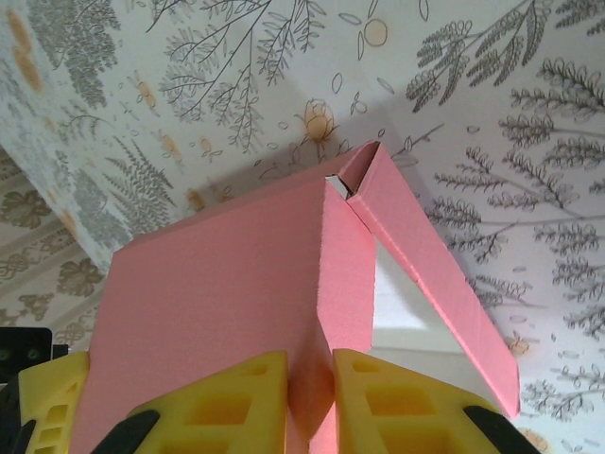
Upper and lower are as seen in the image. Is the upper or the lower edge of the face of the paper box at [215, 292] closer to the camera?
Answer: Lower.
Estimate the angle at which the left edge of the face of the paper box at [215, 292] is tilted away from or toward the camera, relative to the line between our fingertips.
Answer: 43 deg away.
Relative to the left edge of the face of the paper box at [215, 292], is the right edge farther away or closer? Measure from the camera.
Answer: Closer.
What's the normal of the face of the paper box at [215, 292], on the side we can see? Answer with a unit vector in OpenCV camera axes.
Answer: (-0.69, -0.27, -0.67)
